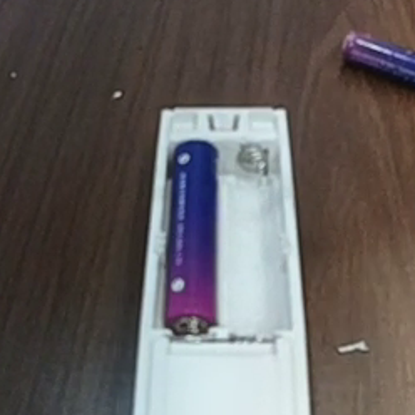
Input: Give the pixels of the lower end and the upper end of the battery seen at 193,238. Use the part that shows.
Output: 191,335 and 195,141
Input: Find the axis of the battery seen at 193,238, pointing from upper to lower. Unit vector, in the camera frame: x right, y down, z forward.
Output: [0.00, 0.78, -0.63]
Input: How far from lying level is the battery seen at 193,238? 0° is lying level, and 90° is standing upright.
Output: 4 degrees.
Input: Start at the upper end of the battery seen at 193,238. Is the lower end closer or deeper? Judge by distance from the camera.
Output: Closer.
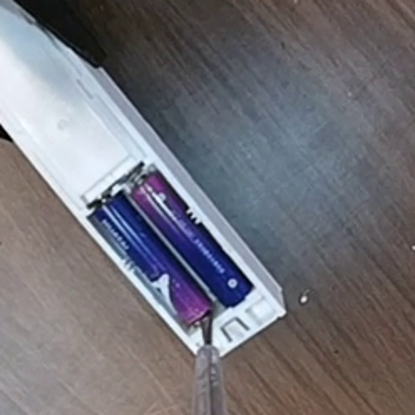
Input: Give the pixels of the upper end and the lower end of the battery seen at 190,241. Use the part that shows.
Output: 139,180 and 242,301
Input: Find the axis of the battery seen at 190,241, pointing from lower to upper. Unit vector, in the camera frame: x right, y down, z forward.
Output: [-0.63, -0.76, -0.15]
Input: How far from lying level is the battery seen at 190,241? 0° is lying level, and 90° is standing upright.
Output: 2 degrees.
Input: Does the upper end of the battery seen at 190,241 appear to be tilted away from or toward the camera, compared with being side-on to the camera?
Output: Toward.
